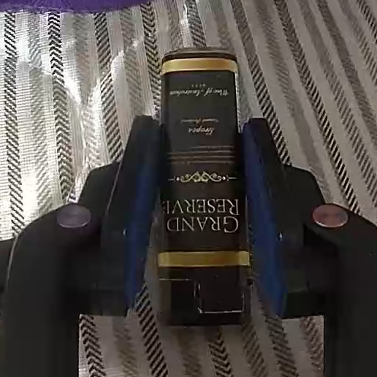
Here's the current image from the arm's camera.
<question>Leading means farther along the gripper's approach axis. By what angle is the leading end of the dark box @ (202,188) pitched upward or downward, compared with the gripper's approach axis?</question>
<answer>upward by 43 degrees</answer>
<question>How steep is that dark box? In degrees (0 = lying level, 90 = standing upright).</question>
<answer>1 degree</answer>
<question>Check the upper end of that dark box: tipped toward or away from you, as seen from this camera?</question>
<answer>away from me</answer>
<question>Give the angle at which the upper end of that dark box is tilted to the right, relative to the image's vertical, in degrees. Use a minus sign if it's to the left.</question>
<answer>-1</answer>
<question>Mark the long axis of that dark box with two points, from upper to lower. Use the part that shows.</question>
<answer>(200,49) and (204,324)</answer>
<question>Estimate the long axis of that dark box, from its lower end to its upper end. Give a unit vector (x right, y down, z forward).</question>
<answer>x=0.00, y=-0.99, z=0.16</answer>
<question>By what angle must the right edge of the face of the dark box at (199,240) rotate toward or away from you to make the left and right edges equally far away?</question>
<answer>0 degrees</answer>
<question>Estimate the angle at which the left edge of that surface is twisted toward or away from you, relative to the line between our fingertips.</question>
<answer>away from me by 1 degree</answer>
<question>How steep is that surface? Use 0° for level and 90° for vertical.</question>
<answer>5 degrees</answer>
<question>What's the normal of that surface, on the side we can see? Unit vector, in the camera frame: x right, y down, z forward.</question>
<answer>x=-0.02, y=-0.13, z=-0.99</answer>
